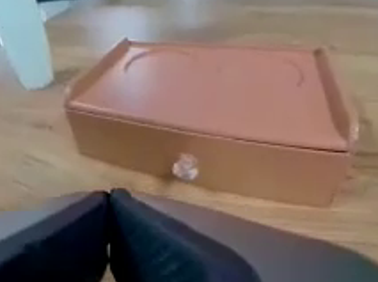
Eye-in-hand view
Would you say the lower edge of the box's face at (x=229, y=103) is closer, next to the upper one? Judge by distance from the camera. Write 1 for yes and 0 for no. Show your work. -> Normal (right, down, forward): [-0.02, -0.65, -0.76]
Result: 1
